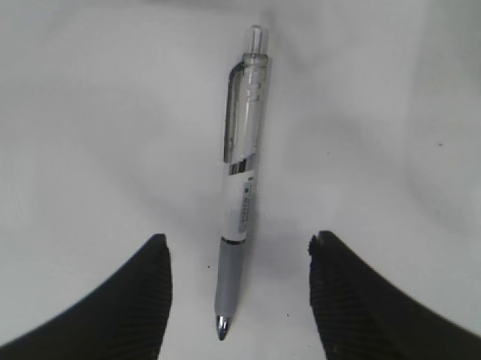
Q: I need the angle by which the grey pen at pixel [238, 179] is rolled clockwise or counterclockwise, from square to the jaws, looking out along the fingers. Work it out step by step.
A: Ends: upper [254, 25]; lower [222, 340]
Axis, lower to upper (right, down, forward): (0.10, -0.96, -0.27)
Fingers: (-0.02, -0.45, 0.89)
Result: 6° CW
